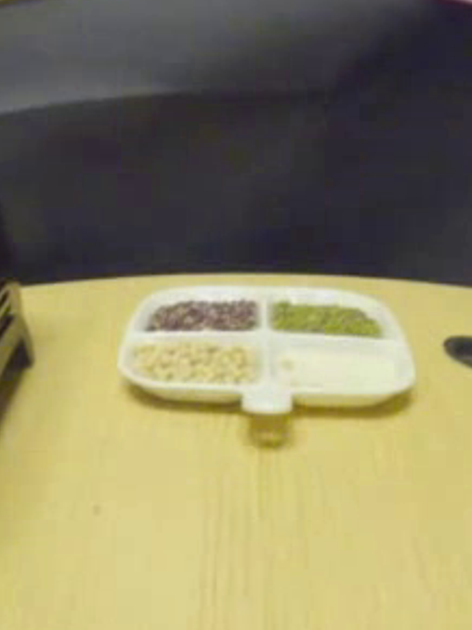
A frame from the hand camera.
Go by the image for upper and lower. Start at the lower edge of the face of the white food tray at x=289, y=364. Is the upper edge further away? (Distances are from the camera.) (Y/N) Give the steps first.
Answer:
Normal (right, down, forward): [-0.06, -0.92, -0.38]
Result: Y
